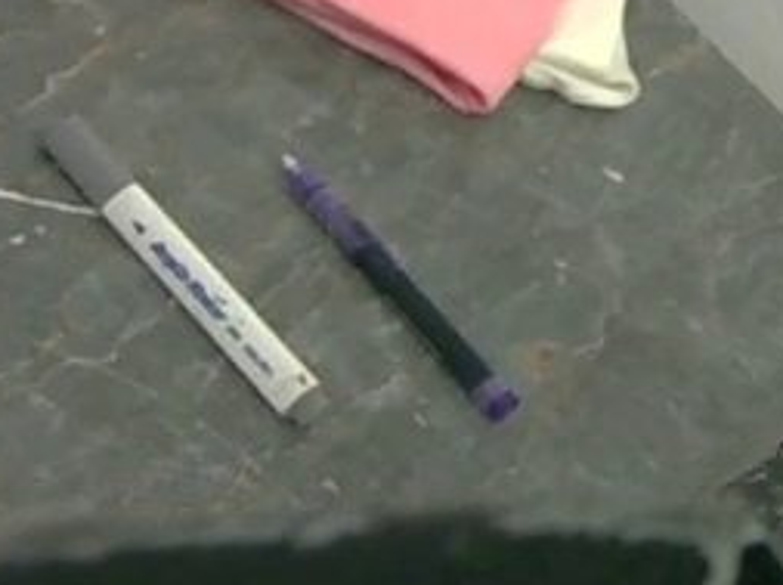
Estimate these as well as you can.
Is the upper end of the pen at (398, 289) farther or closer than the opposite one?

Farther.

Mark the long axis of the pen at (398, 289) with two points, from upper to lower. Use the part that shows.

(283, 158) and (509, 415)

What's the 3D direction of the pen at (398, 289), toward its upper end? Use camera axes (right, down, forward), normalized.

x=-0.58, y=-0.73, z=0.36

